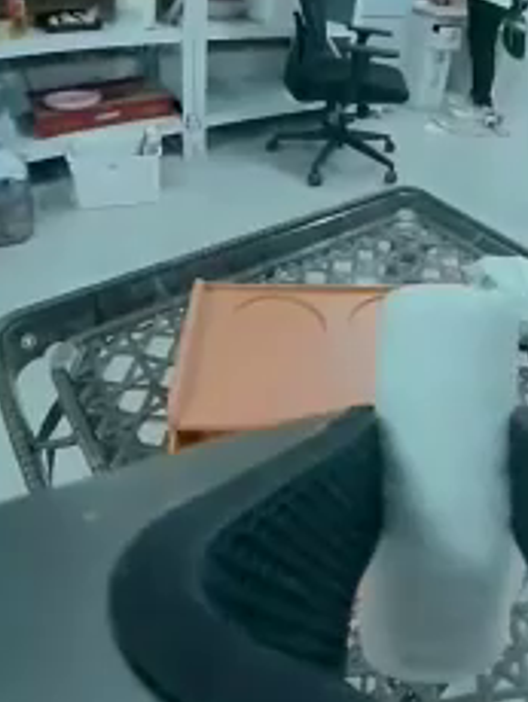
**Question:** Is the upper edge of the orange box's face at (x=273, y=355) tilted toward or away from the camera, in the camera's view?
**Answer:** away

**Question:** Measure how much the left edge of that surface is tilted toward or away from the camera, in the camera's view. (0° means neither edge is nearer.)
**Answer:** toward by 2°

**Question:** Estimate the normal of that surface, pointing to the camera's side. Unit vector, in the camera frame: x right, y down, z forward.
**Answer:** (0.01, -0.62, -0.78)

